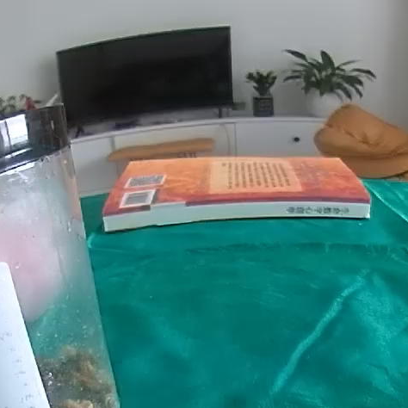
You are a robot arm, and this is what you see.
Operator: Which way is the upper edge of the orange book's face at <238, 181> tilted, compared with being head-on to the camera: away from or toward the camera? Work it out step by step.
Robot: Normal (right, down, forward): (-0.07, -0.94, -0.32)
Result: away
